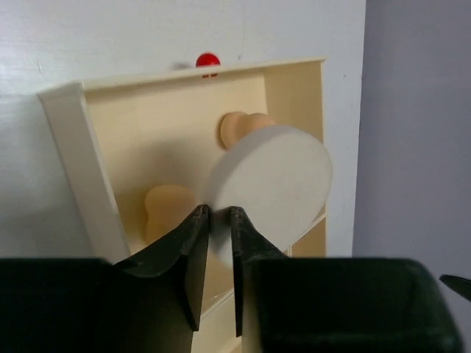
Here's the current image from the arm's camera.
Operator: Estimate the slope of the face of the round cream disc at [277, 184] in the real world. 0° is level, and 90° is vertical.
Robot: 16 deg
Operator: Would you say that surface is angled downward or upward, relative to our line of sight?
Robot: down
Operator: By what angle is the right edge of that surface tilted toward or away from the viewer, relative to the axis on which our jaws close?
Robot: away by 32 deg
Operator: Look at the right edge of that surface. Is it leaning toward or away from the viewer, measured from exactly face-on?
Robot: away
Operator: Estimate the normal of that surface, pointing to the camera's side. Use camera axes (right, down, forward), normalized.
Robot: [0.53, 0.31, -0.79]
